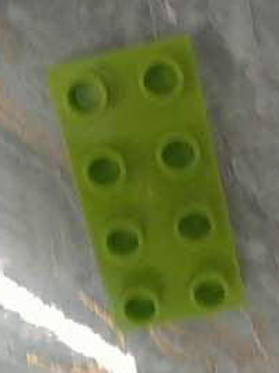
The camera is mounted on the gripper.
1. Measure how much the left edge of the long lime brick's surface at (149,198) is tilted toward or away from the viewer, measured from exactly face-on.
Away by 2 deg.
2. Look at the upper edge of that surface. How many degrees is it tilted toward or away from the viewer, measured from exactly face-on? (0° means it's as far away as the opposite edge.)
Toward by 13 deg.
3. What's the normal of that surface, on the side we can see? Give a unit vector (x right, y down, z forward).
[-0.05, 0.21, -0.98]
